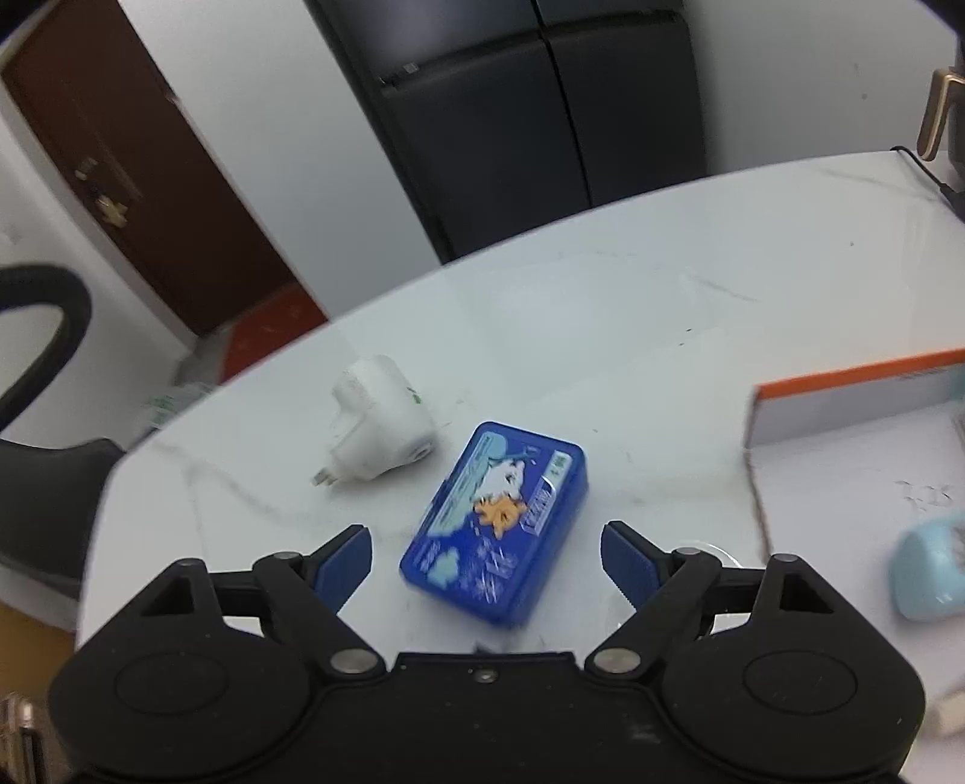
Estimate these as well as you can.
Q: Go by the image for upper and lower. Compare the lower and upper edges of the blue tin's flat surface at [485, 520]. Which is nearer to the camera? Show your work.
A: Normal (right, down, forward): (-0.30, -0.59, -0.75)
Result: lower
